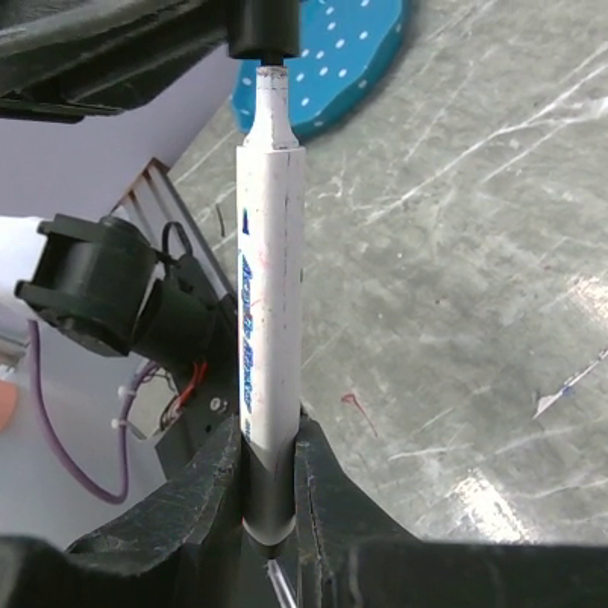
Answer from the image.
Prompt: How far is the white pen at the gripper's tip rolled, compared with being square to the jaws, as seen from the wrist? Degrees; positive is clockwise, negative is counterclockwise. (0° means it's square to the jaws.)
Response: 1

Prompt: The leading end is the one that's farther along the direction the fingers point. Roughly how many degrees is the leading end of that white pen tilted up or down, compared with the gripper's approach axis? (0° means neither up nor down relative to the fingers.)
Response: up by 61°

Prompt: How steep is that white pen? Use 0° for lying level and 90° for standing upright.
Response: 35°

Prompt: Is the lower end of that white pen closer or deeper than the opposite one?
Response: deeper

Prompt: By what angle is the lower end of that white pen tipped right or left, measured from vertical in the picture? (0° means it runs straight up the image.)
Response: 0°

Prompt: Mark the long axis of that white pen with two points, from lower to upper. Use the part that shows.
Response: x=271, y=549 and x=271, y=65

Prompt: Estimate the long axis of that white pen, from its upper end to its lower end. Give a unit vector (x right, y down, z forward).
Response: x=-0.02, y=0.96, z=0.27

